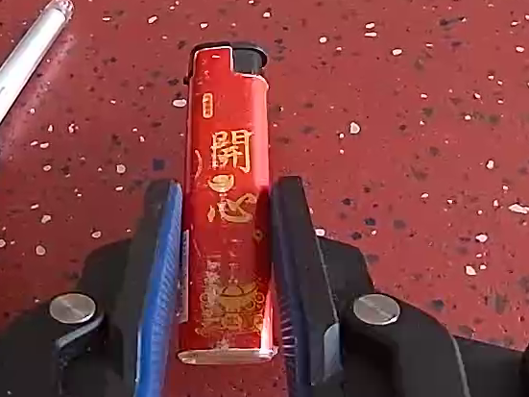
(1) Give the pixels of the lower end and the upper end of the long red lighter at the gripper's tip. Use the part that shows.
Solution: (227, 364) and (227, 43)
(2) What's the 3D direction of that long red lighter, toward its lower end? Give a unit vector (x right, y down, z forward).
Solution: [0.03, 0.90, -0.43]
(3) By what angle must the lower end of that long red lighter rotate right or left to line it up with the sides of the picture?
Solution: 0°.
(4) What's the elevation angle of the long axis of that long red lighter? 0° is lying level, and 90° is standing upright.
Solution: 3°.
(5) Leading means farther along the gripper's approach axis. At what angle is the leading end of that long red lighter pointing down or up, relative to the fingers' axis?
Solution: Up by 35°.
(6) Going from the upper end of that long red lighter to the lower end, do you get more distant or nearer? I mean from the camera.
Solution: Nearer.
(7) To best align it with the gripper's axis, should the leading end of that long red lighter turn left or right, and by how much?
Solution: 0°.
